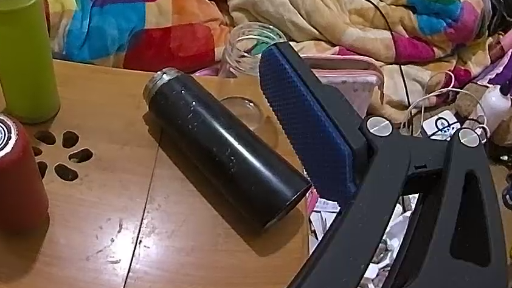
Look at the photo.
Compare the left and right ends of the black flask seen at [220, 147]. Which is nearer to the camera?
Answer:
Right.
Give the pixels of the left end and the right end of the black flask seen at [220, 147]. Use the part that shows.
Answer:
[151, 78] and [289, 212]
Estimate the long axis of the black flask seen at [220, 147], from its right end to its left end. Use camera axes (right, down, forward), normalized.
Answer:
[-0.69, -0.64, 0.33]
